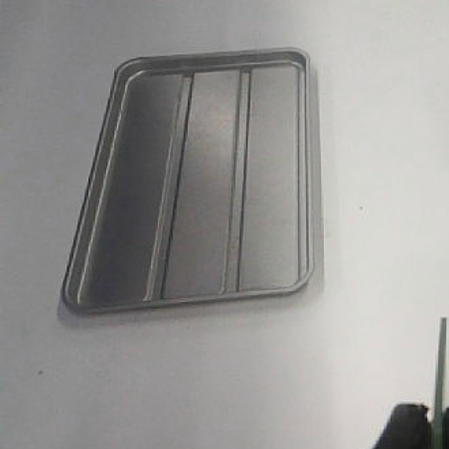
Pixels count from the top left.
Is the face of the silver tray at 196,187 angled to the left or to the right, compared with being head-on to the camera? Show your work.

Normal (right, down, forward): [-0.24, -0.65, -0.72]
Result: Left.

